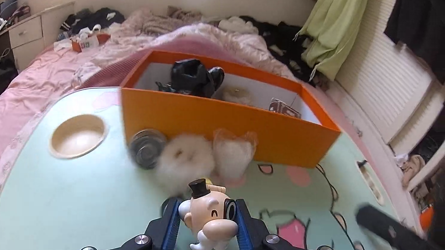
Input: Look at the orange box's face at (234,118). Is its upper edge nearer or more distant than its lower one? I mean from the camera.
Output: Nearer
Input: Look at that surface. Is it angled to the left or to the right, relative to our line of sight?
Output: Right
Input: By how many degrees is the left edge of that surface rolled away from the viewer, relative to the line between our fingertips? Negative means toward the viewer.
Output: 0
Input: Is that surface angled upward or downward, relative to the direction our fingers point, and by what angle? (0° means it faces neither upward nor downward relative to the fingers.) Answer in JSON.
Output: {"direction": "down", "degrees": 35}
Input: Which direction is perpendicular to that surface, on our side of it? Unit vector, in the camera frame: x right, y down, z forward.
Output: [0.08, 0.64, -0.77]
